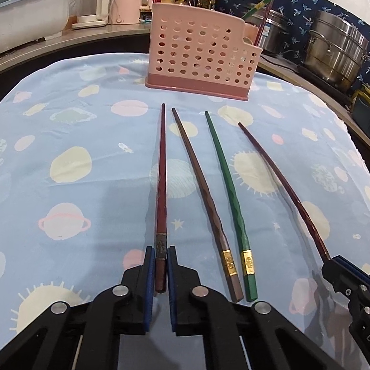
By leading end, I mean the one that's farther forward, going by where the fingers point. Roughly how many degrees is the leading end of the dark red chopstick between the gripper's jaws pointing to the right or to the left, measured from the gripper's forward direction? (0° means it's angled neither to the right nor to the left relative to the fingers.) 1 deg right.
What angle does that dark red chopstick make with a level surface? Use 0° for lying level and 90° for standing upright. 6 deg.
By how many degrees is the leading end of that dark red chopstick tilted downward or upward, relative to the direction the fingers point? 35 deg up.
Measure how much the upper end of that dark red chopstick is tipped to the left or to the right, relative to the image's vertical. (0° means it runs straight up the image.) 1 deg right.
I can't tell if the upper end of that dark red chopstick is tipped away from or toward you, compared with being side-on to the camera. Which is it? Away.
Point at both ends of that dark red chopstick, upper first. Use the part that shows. column 163, row 103 and column 160, row 293
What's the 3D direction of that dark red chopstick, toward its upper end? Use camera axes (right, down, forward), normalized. (-0.07, -0.72, 0.69)
